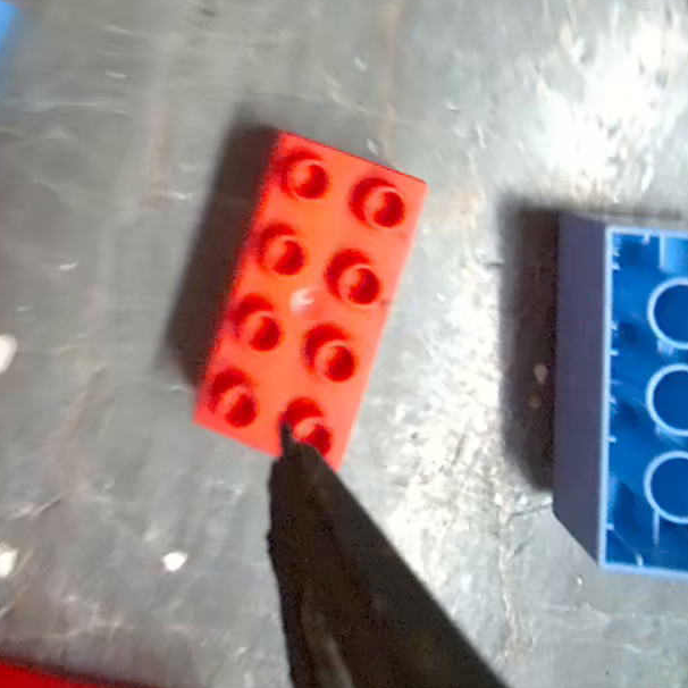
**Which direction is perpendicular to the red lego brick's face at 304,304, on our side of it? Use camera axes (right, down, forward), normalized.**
[0.18, 0.26, -0.95]

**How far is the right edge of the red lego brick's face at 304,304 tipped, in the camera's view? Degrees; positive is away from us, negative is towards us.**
8

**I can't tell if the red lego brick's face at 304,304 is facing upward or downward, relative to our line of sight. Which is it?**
down

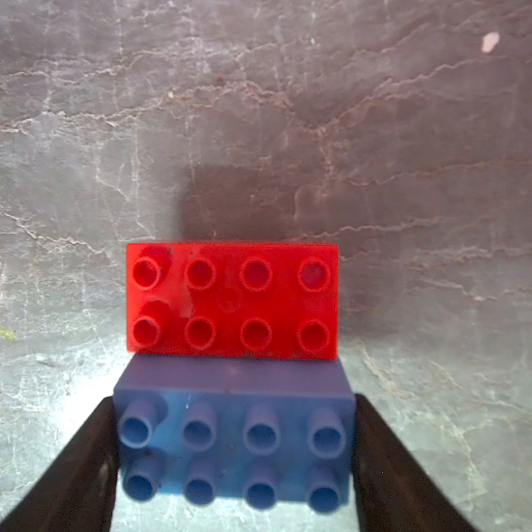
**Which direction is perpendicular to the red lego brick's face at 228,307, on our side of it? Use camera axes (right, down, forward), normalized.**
[-0.02, 0.16, -0.99]

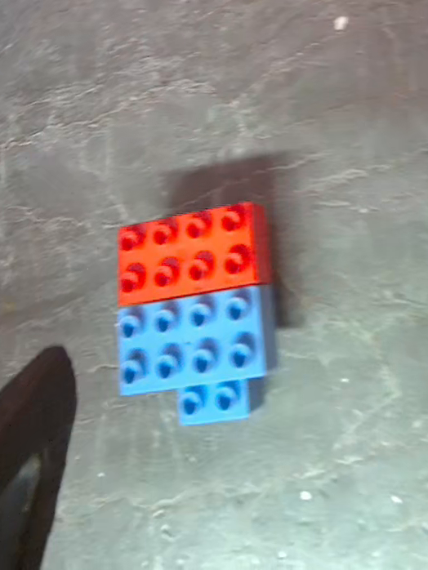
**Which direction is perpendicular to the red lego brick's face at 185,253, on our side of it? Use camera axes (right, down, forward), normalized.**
[-0.41, 0.00, -0.91]

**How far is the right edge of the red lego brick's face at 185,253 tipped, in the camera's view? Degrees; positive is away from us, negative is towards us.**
-27

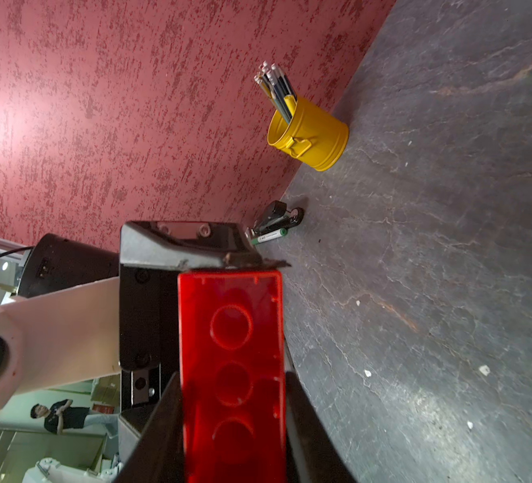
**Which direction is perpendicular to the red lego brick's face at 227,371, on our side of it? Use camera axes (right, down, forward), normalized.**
[0.09, -0.04, -1.00]

